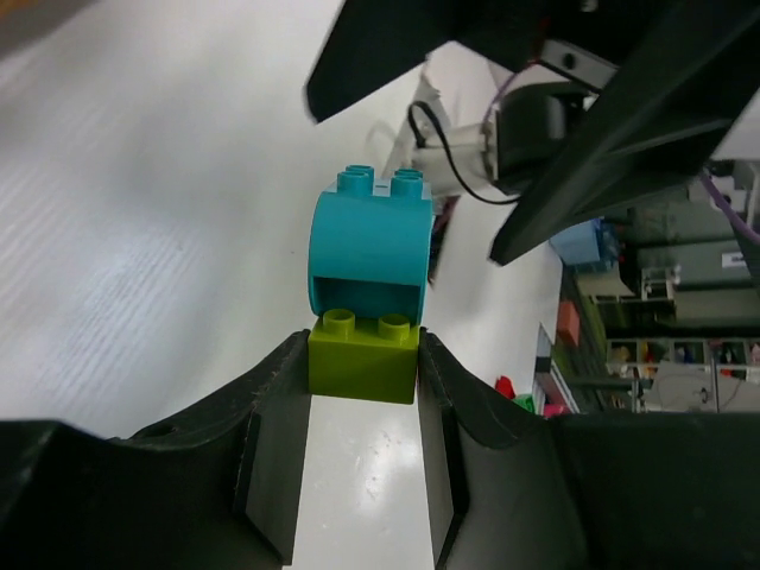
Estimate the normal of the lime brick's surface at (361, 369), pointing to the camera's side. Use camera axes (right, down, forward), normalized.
(-0.09, 0.40, -0.91)

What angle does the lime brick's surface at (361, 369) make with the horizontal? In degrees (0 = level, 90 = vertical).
66°

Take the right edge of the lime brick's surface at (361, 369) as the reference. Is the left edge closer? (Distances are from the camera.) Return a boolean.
false

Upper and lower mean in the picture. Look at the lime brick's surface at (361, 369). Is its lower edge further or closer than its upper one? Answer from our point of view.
further

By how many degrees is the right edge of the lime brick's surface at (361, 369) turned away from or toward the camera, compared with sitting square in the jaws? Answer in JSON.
{"direction": "toward", "degrees": 5}

